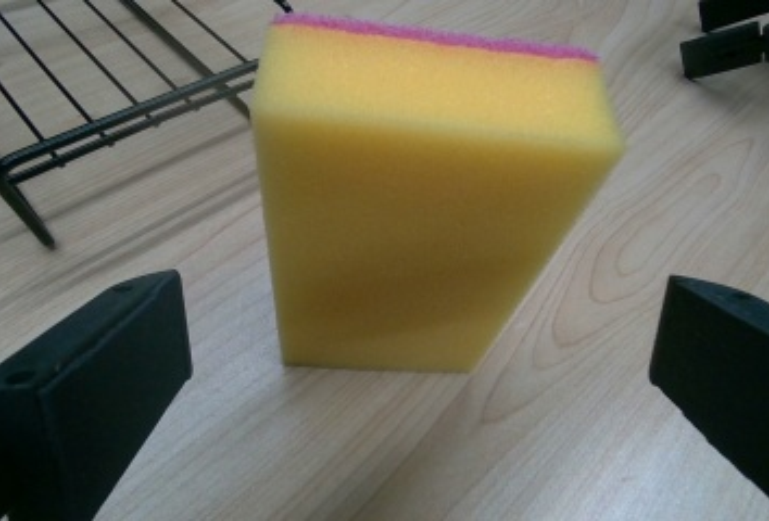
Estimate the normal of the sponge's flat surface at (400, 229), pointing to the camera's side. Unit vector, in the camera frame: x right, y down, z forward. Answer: x=0.00, y=0.81, z=-0.59
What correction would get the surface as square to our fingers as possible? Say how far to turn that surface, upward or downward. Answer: turn it up by 37°
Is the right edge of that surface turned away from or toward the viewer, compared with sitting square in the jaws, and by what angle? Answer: toward by 1°
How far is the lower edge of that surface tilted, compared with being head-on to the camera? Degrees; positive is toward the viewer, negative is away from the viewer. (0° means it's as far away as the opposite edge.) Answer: -50
